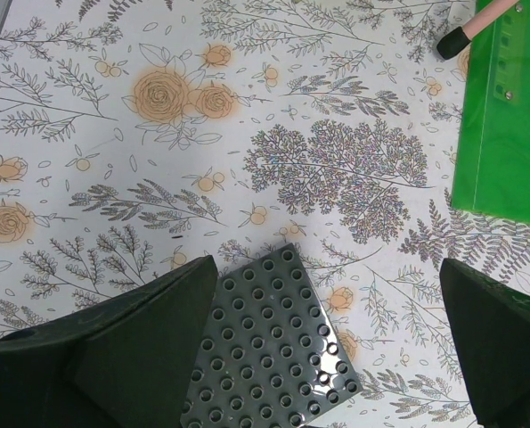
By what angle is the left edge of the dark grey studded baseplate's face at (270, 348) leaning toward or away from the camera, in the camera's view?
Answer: 2 degrees toward.
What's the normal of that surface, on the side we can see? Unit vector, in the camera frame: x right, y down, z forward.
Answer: (0.02, -0.10, -0.99)
